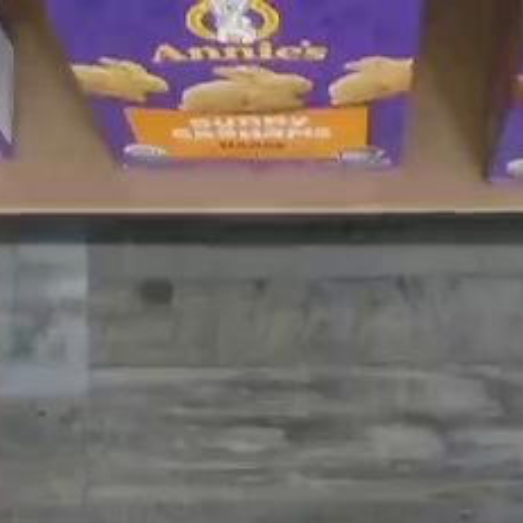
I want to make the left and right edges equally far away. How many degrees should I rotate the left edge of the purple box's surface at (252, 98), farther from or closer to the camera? 0 degrees
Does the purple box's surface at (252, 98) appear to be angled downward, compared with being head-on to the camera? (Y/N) Y
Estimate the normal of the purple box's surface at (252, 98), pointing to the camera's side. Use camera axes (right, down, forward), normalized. x=0.00, y=0.97, z=-0.25
